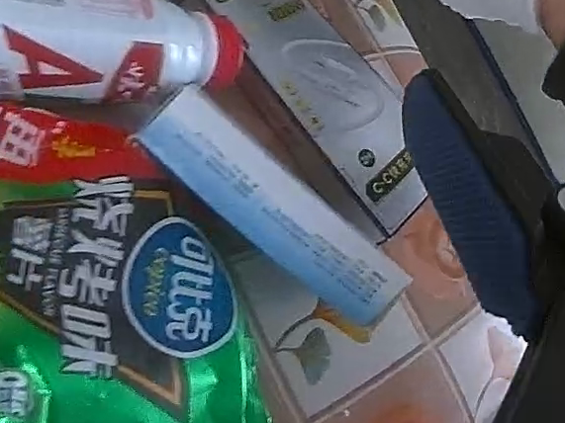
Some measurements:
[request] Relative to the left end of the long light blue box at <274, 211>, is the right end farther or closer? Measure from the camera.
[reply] farther
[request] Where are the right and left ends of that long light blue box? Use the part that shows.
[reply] <389, 310> and <162, 106>
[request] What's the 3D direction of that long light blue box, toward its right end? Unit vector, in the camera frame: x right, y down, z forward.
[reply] (0.70, 0.67, 0.24)
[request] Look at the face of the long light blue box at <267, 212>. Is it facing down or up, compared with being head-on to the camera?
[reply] down
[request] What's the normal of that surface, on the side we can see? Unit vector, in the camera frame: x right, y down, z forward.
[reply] (0.06, 0.26, -0.96)
